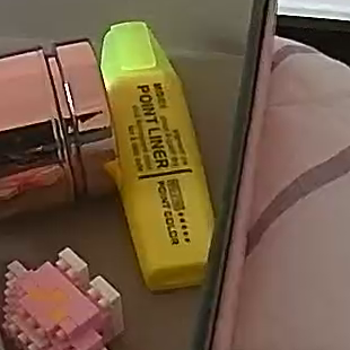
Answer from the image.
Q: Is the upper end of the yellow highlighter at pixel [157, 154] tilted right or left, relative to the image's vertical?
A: Left.
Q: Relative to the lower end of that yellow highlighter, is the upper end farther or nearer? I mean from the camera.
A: Farther.
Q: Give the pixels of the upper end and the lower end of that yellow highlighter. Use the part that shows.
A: [127, 21] and [186, 288]
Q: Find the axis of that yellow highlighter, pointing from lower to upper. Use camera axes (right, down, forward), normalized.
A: (-0.18, -0.76, 0.63)
